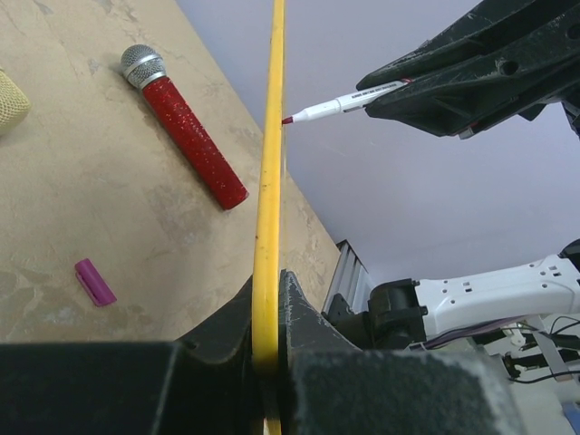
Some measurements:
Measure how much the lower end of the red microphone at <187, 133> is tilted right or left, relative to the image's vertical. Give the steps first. Ends: lower <238, 204>; upper <126, 48>
Result: 36° right.
